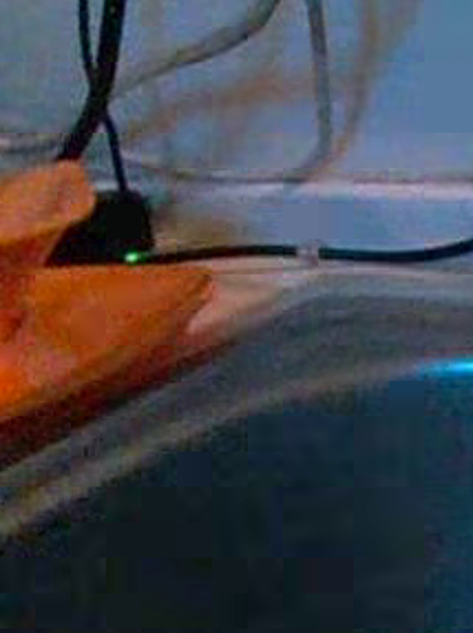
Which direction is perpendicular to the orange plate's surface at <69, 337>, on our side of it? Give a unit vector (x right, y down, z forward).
(0.03, -0.65, -0.76)
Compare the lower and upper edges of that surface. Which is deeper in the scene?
Upper
